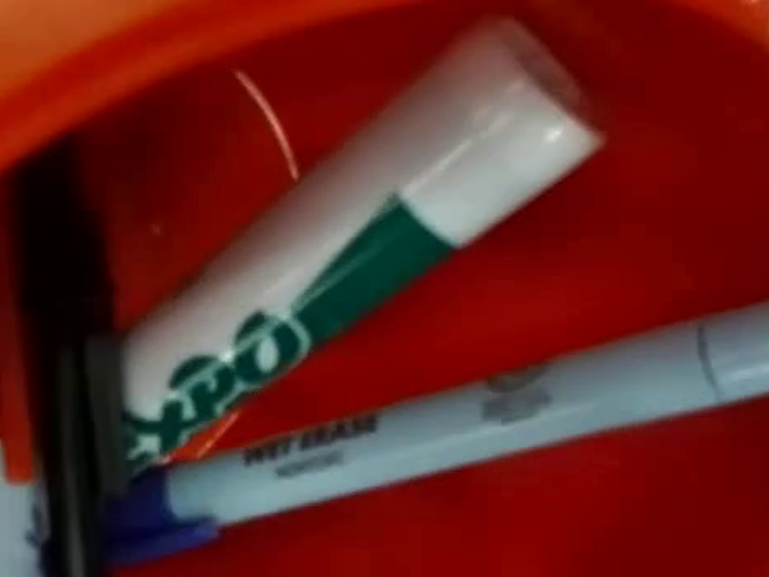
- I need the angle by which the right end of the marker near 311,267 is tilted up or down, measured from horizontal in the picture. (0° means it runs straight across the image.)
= Up by 38°.
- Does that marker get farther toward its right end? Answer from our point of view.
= No.
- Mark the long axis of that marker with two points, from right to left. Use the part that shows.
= 563,69 and 102,431
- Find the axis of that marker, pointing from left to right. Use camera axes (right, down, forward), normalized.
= [0.78, -0.60, -0.16]
